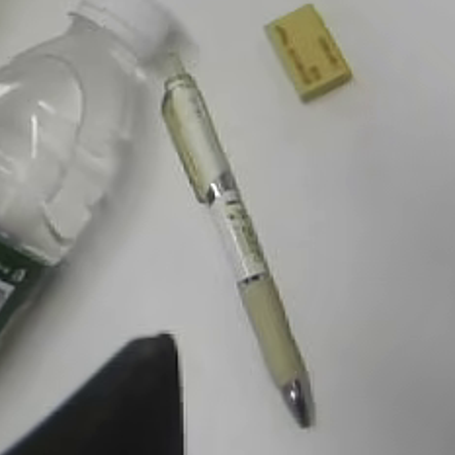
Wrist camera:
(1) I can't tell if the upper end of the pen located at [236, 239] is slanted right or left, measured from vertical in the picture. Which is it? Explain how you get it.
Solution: Ends: upper [163, 57]; lower [310, 426]
Result: Left
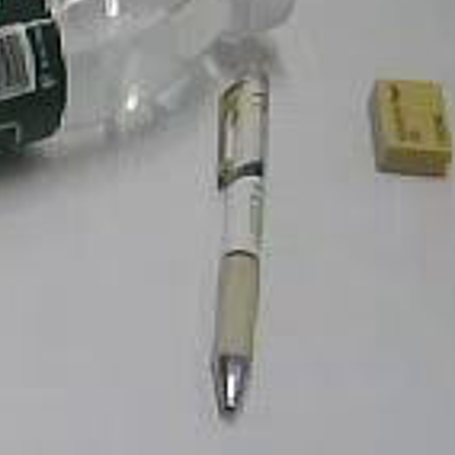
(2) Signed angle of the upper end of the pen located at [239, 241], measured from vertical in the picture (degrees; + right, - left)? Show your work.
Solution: Ends: upper [247, 62]; lower [232, 418]
Result: 2
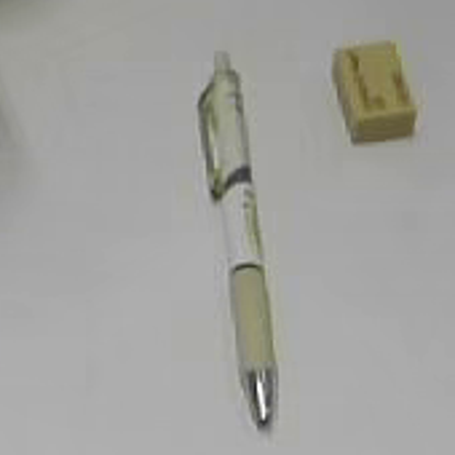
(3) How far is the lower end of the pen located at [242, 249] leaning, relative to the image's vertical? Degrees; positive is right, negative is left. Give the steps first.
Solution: Ends: lower [268, 429]; upper [214, 55]
Result: 8
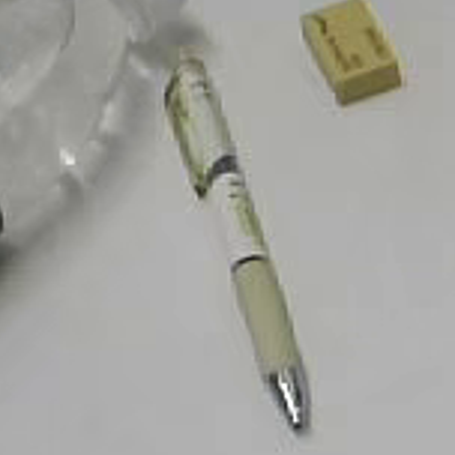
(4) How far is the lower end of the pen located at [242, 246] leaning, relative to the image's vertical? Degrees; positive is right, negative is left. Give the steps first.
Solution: Ends: lower [307, 429]; upper [174, 58]
Result: 20
